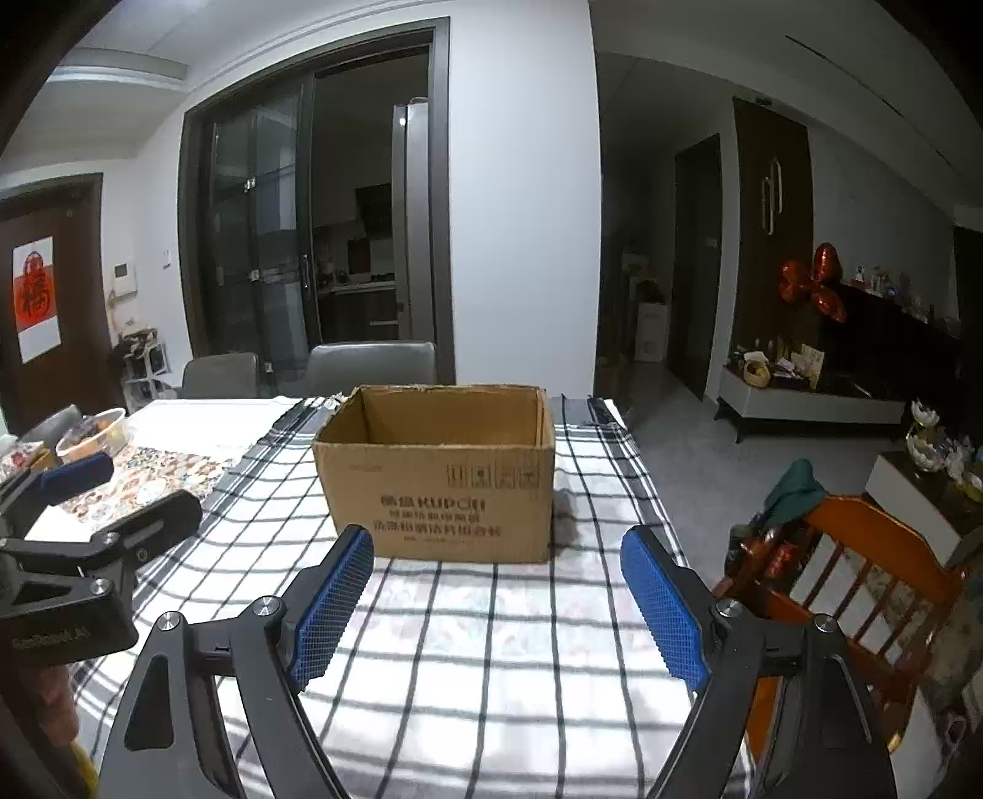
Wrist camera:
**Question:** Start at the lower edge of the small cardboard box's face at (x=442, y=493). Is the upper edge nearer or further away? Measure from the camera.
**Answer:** Nearer

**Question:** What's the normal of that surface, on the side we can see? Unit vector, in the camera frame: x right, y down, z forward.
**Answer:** x=-0.06, y=0.41, z=-0.91

